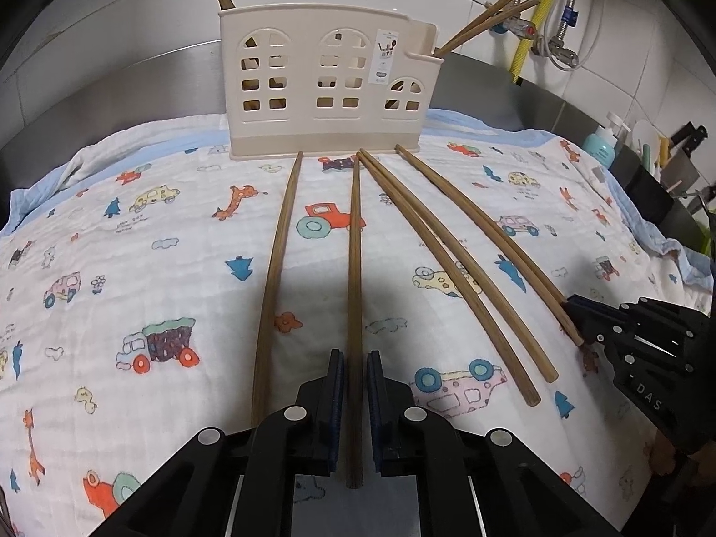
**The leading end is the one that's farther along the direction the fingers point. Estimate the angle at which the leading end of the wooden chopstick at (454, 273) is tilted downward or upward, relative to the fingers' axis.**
42 degrees up

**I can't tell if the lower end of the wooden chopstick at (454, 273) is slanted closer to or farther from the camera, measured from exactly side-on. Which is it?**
closer

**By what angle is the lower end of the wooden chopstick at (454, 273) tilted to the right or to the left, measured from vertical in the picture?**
35 degrees right

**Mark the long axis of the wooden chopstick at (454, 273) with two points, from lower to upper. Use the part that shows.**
(535, 405) and (357, 152)

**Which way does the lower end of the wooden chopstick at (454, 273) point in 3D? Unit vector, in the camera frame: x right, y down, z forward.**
[0.40, 0.74, -0.54]

